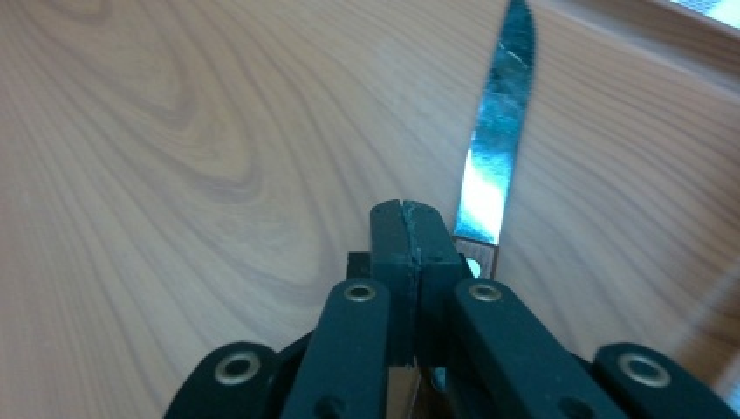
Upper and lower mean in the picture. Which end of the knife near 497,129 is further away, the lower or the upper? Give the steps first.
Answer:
Ends: upper 527,1; lower 472,241
Axis, lower to upper (right, down, forward): [0.31, -0.88, 0.35]
Result: Upper
